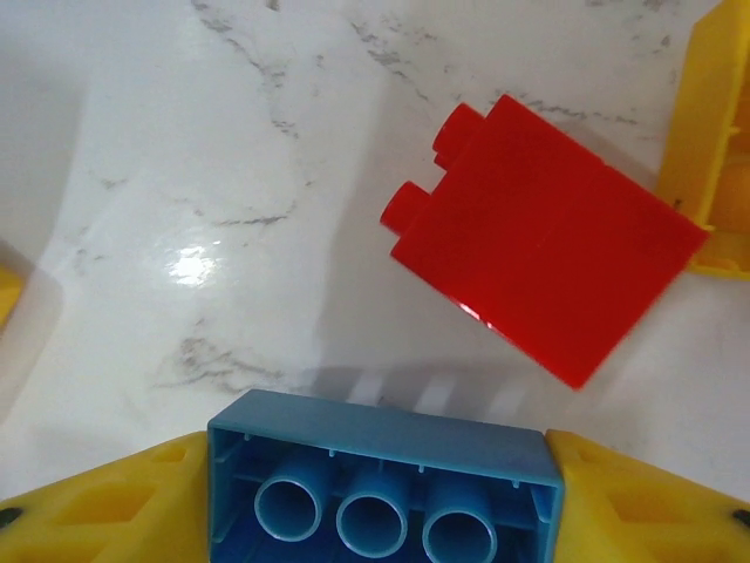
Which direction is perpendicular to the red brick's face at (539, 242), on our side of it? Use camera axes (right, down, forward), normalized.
(-0.14, 0.09, -0.99)

